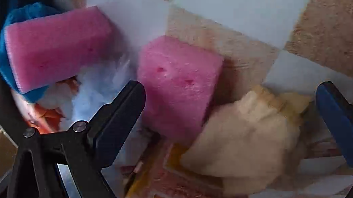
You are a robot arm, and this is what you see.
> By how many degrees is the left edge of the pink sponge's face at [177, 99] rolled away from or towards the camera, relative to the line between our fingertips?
12 degrees away from the camera
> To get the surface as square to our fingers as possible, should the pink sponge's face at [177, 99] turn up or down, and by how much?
turn it 5 degrees up
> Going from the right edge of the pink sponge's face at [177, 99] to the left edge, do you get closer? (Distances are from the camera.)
no
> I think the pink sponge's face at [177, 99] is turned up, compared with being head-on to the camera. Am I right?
no
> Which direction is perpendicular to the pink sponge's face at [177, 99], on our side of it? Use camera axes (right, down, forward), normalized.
[-0.41, 0.63, -0.66]
